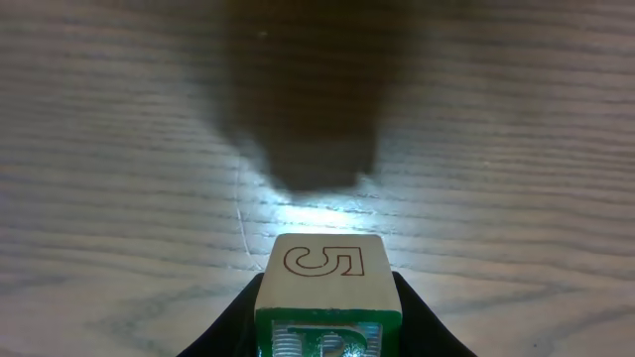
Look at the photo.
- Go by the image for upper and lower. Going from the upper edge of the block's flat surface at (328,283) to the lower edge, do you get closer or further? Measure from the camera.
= closer
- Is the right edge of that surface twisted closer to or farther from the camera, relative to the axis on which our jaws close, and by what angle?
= 1 degree farther
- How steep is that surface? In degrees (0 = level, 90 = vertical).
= 90 degrees
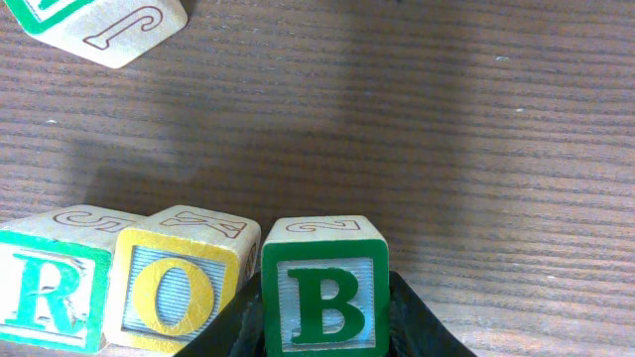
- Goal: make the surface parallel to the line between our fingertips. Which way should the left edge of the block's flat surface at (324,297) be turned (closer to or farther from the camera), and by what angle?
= turn it 2 degrees farther from the camera
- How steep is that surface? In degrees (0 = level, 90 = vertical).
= 3 degrees
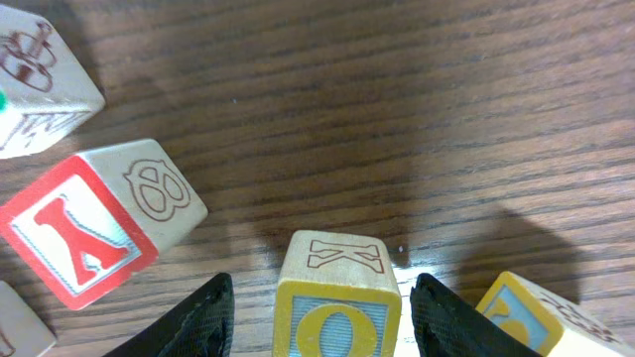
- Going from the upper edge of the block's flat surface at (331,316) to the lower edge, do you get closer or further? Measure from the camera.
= further
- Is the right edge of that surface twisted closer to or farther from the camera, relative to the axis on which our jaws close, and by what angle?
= 2 degrees closer
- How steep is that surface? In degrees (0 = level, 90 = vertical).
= 1 degree
